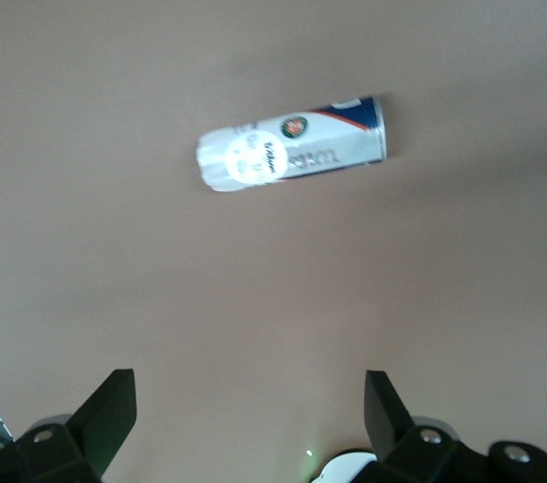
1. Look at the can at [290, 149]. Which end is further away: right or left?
the left end
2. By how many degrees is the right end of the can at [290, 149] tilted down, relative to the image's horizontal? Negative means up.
-13
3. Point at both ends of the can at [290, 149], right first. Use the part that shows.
[385, 127] and [199, 171]
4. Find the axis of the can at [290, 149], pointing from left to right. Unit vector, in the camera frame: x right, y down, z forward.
x=0.96, y=-0.17, z=-0.22
